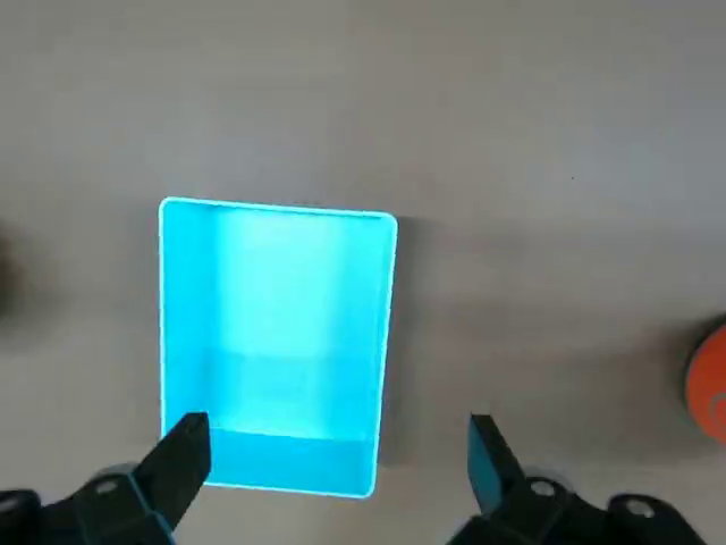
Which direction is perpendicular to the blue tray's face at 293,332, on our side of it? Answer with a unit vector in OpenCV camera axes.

(-0.02, 0.16, -0.99)

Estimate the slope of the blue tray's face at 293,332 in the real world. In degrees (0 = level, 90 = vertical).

0°.

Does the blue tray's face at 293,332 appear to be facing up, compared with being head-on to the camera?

Nope.

